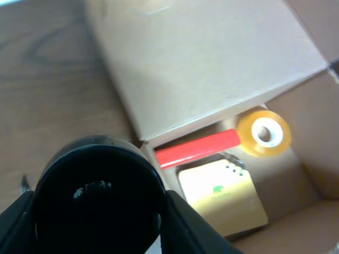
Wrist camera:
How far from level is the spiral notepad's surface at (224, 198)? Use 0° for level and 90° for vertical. 4°.
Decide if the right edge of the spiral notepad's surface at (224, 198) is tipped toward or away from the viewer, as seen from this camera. Away.
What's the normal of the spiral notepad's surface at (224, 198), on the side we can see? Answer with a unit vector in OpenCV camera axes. (0.22, -0.18, -0.96)
